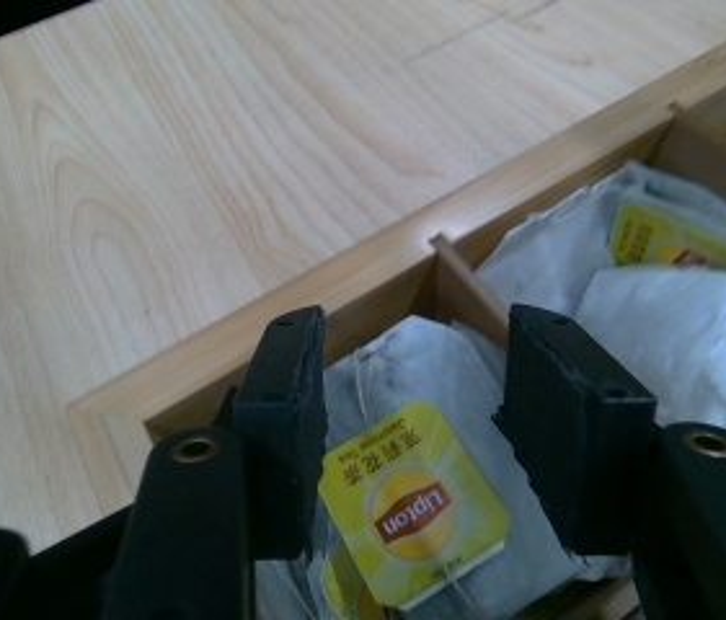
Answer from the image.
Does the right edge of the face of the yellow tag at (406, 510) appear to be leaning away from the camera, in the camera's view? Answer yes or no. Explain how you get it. Normal (right, down, forward): [-0.28, -0.32, -0.91]
Result: No
